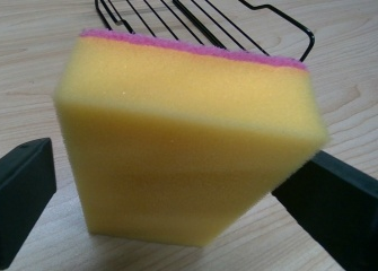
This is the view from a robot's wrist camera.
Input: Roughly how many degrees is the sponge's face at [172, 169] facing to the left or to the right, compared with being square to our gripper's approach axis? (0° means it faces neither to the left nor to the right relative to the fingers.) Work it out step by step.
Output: Normal (right, down, forward): [0.03, 0.78, -0.63]
Fingers: [-0.19, -0.30, 0.93]
Result: 7° left.
